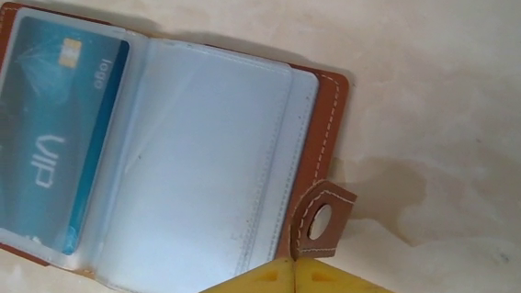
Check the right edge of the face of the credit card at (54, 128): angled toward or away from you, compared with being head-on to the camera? toward
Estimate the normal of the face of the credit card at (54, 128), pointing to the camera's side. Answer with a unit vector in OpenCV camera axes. x=-0.28, y=-0.02, z=-0.96
